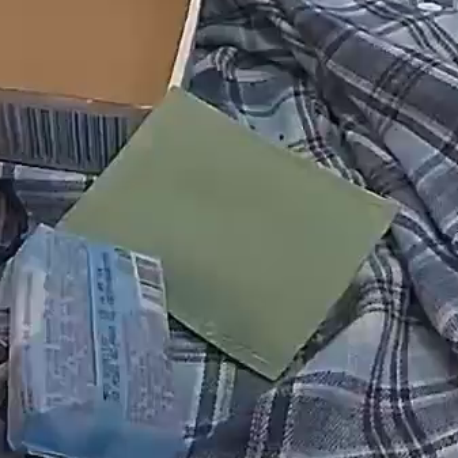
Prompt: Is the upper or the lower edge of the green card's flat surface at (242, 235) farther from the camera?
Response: The upper edge

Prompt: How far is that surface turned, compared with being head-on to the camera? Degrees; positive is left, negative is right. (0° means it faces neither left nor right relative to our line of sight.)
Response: 13

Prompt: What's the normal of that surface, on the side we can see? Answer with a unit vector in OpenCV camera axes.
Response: [-0.24, -0.25, -0.94]

